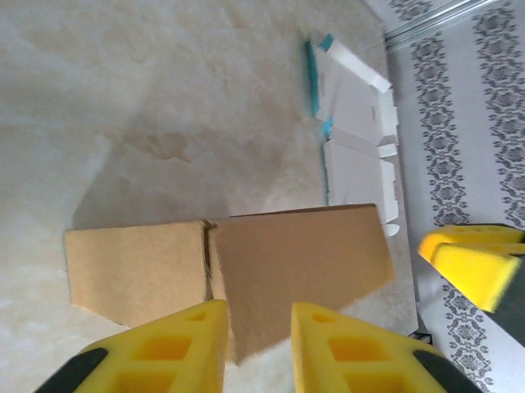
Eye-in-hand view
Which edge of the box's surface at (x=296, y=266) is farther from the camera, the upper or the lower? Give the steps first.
Normal (right, down, forward): x=0.72, y=-0.24, z=-0.65
Result: upper
